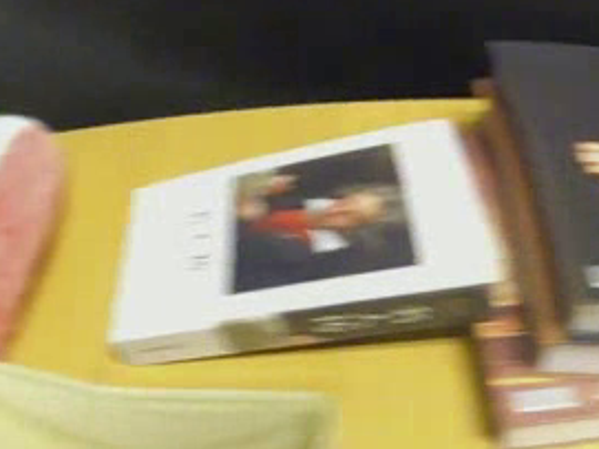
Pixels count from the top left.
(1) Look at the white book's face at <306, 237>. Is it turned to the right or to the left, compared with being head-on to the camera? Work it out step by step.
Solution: Normal (right, down, forward): [-0.31, -0.68, -0.67]
Result: To the left.
